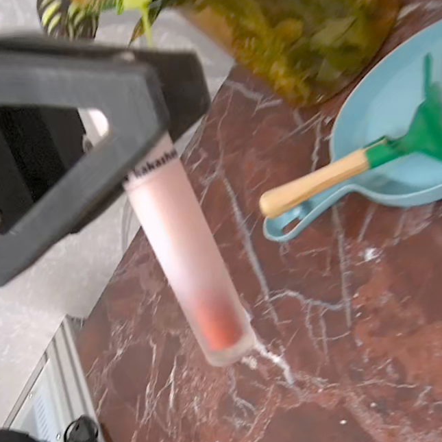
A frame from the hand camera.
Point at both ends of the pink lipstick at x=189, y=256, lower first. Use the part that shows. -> x=236, y=362 and x=140, y=147
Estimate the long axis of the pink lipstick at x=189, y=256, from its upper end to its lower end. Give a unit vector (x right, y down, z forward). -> (0.40, 0.90, 0.18)
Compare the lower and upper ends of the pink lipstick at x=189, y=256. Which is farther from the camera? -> The lower end
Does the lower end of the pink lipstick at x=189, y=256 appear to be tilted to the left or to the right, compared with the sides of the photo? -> To the right
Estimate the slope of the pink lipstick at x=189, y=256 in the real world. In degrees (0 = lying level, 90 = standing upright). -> 50°
